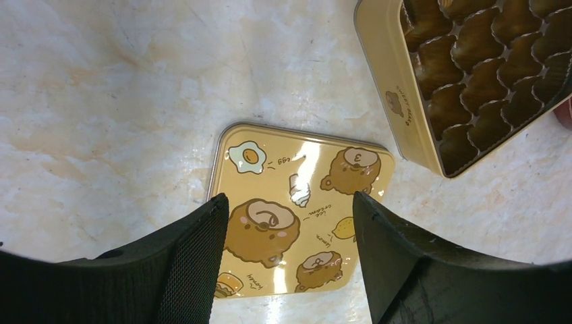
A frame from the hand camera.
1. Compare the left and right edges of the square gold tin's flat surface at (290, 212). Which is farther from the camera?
right
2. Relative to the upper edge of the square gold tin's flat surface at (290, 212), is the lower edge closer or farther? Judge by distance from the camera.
farther
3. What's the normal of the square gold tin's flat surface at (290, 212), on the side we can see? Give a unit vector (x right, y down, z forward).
x=0.30, y=0.36, z=-0.88
